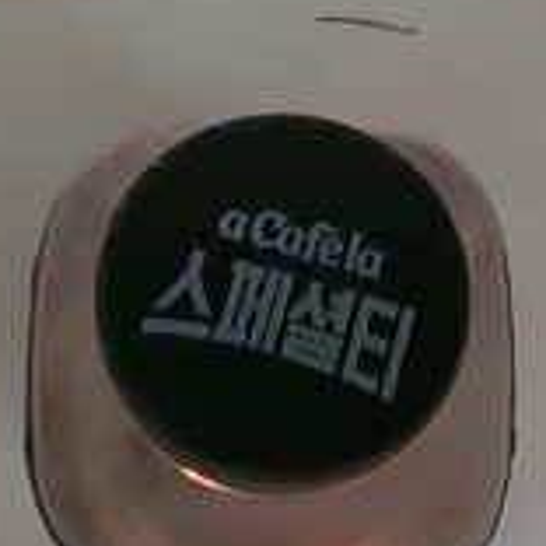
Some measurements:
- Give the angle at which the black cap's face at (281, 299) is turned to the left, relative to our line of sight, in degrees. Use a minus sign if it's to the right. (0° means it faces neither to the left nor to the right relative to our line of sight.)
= -6
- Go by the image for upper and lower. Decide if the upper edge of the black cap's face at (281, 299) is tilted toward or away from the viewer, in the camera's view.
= Away from the viewer
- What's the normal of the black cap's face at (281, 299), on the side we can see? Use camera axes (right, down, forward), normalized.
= (0.10, -0.23, -0.97)
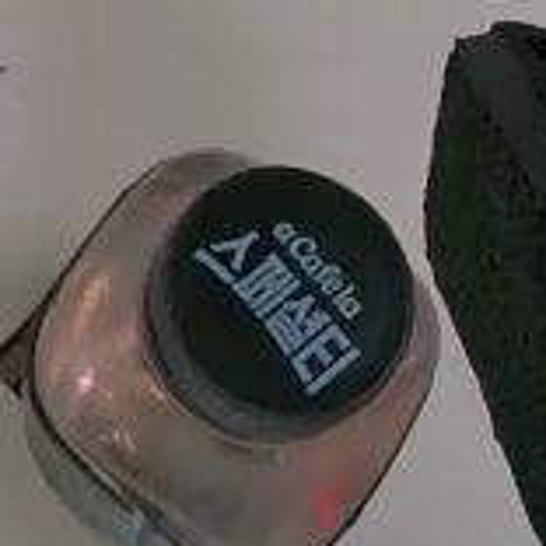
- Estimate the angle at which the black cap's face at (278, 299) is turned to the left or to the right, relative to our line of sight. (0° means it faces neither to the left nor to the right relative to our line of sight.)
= To the right by 11 degrees
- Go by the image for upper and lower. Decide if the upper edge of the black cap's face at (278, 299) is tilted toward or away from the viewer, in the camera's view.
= Away from the viewer
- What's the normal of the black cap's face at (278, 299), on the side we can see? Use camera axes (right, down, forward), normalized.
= (0.19, -0.23, -0.95)
